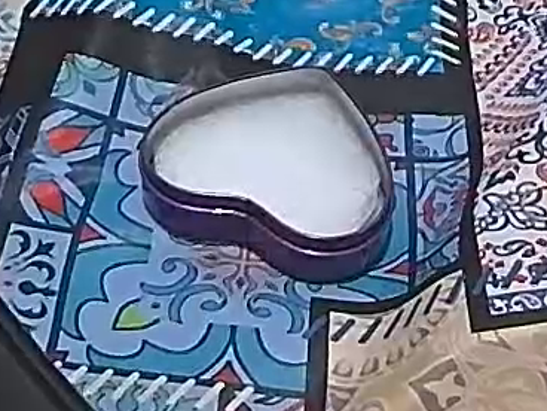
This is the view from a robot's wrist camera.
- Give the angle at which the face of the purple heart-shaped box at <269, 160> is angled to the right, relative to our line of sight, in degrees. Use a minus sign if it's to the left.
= -3
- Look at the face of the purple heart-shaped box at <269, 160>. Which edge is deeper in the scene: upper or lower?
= upper
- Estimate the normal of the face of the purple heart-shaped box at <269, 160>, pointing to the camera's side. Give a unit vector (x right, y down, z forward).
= x=-0.04, y=-0.51, z=-0.86
